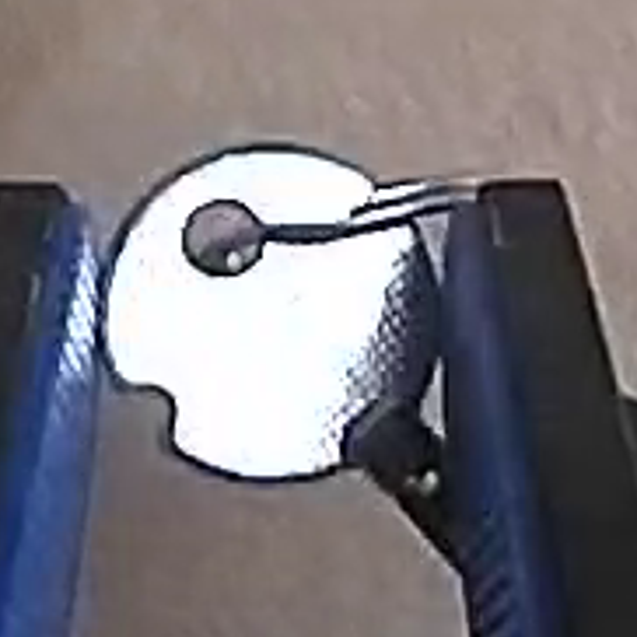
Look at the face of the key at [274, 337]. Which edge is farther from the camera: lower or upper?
upper
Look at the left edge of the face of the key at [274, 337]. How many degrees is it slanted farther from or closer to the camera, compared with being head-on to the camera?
farther by 2 degrees
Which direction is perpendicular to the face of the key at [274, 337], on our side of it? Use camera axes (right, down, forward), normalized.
x=-0.01, y=-0.20, z=-0.98
